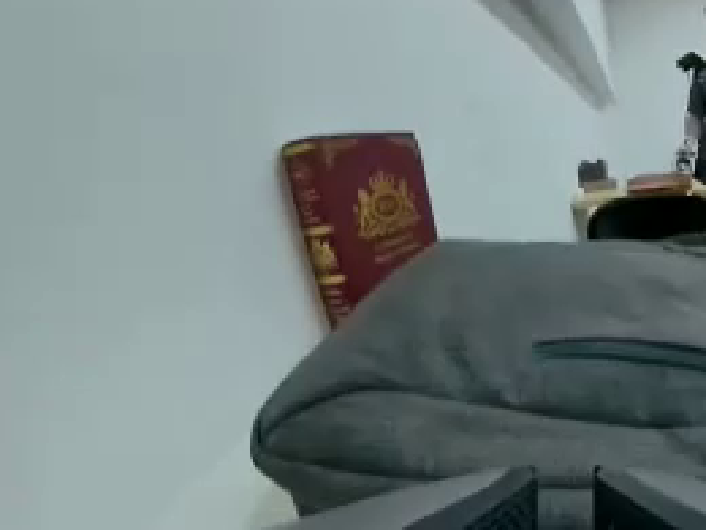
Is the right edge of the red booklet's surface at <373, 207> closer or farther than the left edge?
farther
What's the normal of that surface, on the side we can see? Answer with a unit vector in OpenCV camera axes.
(0.65, -0.06, -0.76)
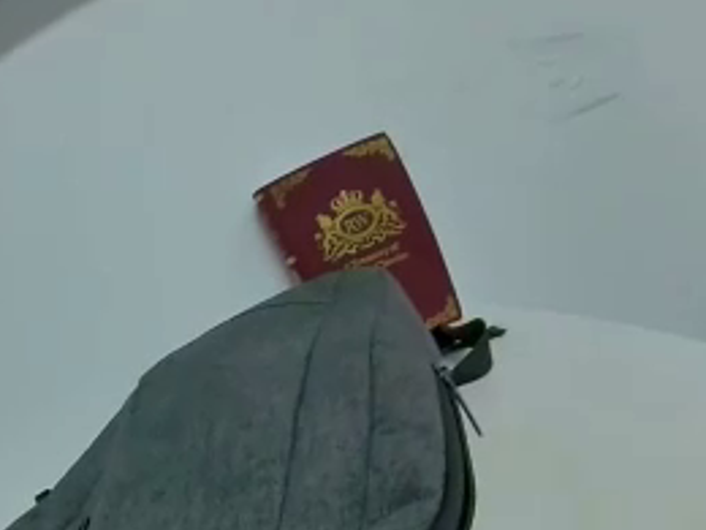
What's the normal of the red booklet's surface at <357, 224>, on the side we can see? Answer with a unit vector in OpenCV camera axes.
(0.18, -0.02, -0.98)
